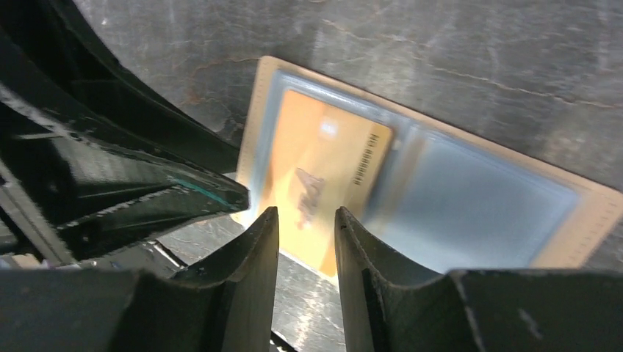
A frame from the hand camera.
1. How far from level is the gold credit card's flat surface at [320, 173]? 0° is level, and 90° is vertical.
1°
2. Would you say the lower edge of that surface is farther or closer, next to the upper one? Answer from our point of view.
Farther
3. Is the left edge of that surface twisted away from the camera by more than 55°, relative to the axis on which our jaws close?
Nope
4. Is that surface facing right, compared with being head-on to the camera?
Nope
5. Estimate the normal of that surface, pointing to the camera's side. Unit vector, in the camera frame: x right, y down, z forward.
x=-0.51, y=0.23, z=-0.83
